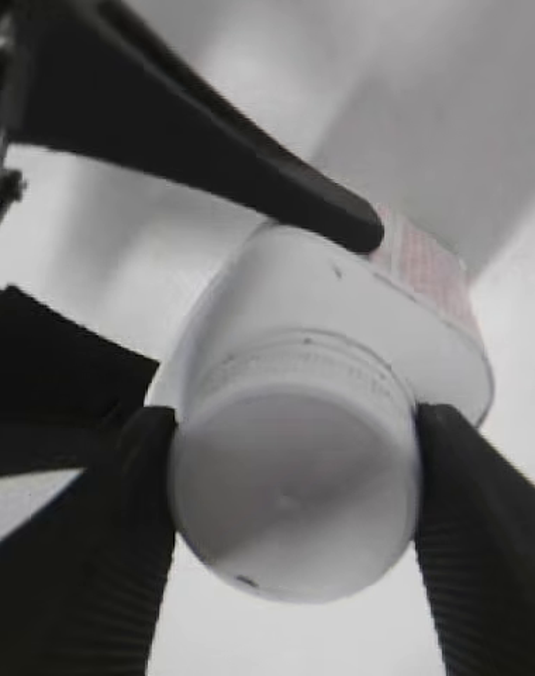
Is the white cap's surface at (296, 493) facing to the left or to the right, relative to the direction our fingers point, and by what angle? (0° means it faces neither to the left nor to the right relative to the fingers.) left by 6°
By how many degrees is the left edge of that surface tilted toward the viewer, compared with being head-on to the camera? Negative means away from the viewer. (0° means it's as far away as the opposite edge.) -6
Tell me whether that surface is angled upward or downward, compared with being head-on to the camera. down
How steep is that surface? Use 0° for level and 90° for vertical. 9°
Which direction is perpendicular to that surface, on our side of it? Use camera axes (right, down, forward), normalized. x=-0.13, y=0.34, z=-0.93
